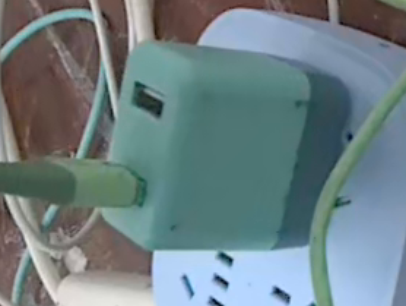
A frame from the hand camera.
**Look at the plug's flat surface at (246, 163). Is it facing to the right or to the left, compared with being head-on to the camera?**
Right.

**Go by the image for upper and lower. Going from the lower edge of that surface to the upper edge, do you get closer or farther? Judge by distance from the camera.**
Closer.

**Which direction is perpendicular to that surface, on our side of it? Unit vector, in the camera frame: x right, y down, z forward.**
x=0.50, y=0.29, z=-0.81

